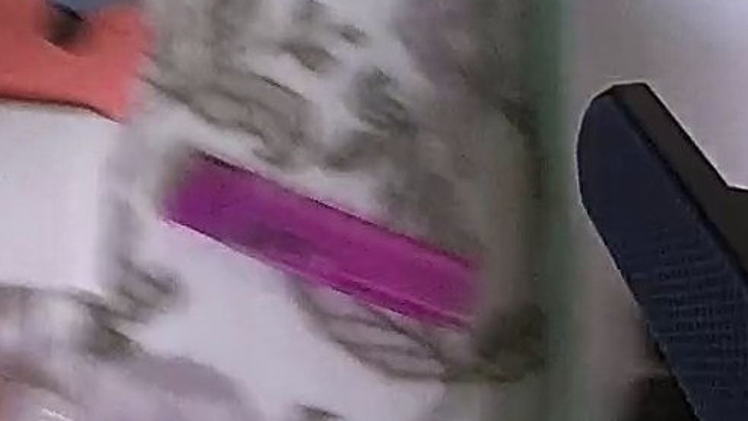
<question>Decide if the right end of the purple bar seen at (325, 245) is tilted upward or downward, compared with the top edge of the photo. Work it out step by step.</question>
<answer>Ends: right (479, 307); left (173, 176)
Result: Down</answer>
